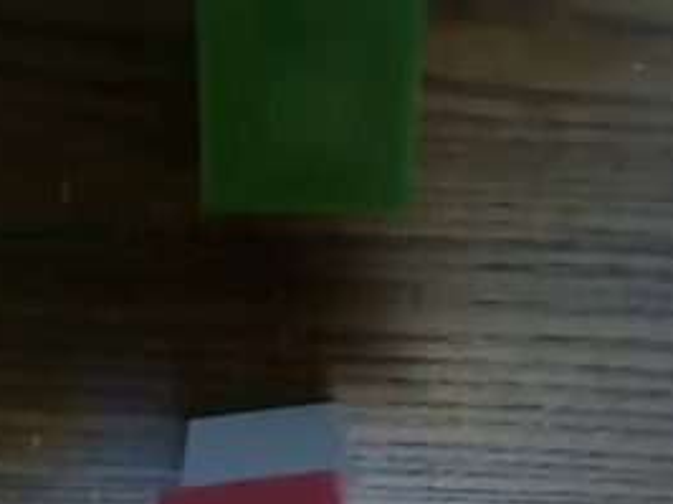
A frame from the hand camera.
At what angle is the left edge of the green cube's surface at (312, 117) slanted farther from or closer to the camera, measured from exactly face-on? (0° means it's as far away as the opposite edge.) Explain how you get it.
Normal (right, down, forward): x=0.11, y=0.29, z=-0.95
Result: Closer to the camera by 5°

